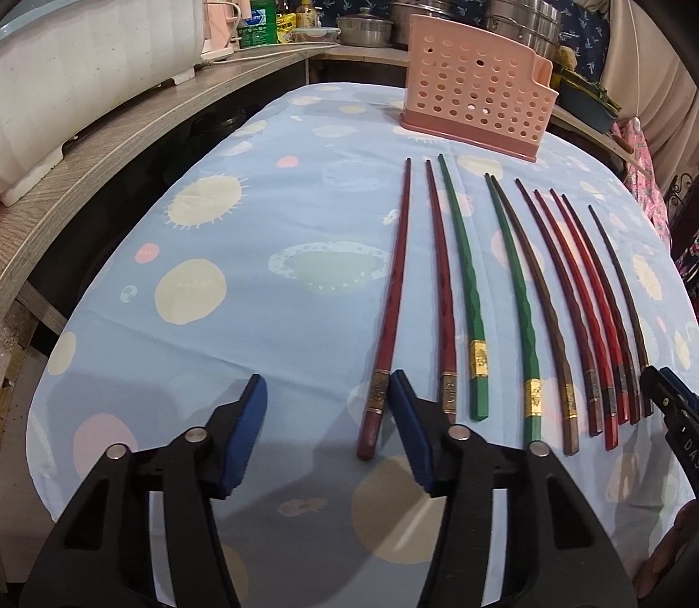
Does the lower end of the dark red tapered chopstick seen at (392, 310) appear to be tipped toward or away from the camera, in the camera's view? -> Toward.
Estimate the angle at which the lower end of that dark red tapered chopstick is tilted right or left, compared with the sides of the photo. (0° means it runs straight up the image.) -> Left by 9°.
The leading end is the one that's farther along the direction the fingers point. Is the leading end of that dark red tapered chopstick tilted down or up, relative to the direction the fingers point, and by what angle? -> Up by 42°.
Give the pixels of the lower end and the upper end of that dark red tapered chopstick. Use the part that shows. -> (363, 460) and (408, 158)
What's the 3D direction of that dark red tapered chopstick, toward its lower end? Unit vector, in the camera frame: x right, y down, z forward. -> [-0.20, 0.81, -0.55]
